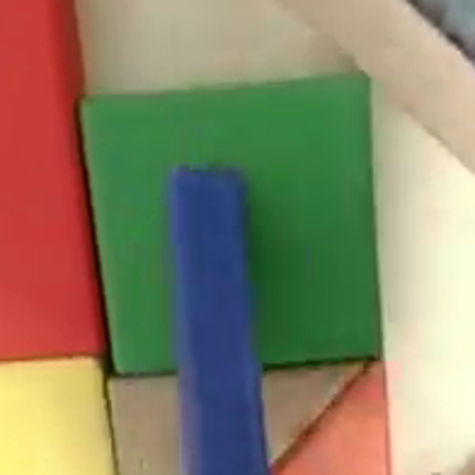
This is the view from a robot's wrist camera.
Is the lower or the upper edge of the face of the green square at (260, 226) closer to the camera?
upper
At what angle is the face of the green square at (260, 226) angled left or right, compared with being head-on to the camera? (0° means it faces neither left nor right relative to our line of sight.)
left by 3°
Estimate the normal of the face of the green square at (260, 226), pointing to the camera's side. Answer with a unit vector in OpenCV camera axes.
[-0.07, 0.19, -0.98]
